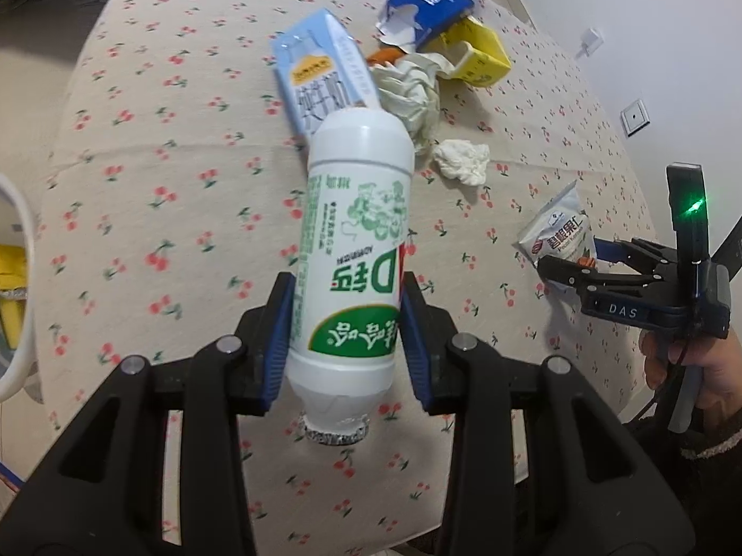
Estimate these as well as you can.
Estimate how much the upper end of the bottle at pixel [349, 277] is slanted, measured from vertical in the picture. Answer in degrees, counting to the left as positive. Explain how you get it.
Ends: upper [363, 107]; lower [332, 444]
Result: -5
